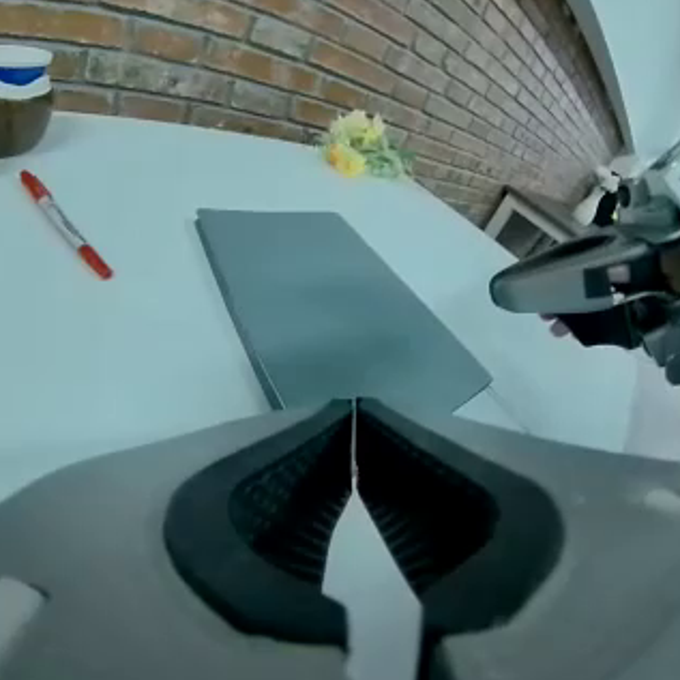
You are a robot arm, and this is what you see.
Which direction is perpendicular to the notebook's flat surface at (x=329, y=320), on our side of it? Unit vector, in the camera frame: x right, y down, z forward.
(0.35, -0.63, -0.70)
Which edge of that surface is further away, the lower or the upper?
upper
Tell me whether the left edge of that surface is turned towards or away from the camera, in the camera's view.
towards
